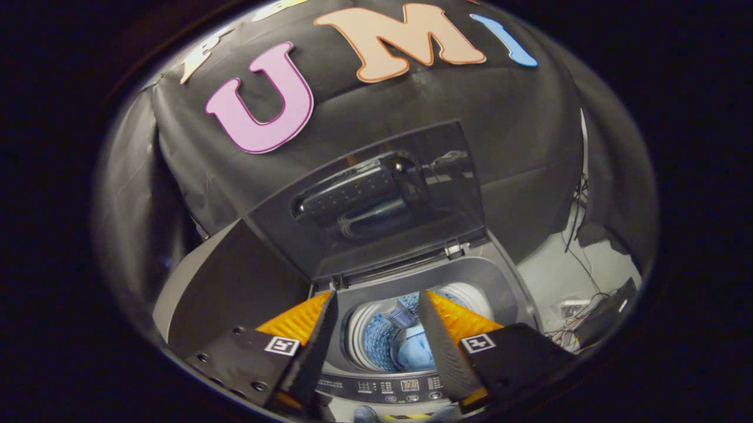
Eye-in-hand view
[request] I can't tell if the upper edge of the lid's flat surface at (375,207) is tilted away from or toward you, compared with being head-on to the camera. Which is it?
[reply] toward me
